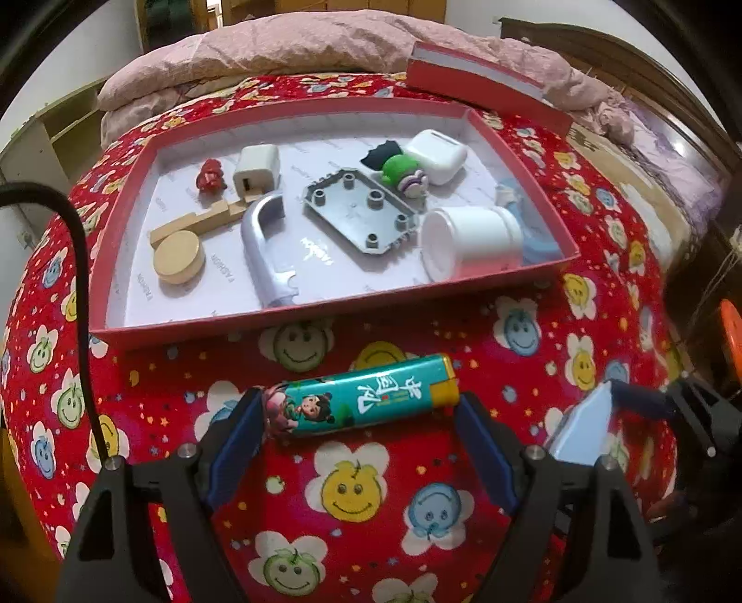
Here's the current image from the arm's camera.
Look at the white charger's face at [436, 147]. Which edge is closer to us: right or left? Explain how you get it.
Normal (right, down, forward): [0.10, -0.39, -0.92]
Result: left
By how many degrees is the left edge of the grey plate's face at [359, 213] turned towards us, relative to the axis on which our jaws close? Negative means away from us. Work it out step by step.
Normal (right, down, forward): [0.08, -0.41, -0.91]
Line between the fingertips: [1.00, 0.01, 0.05]
Result: 2
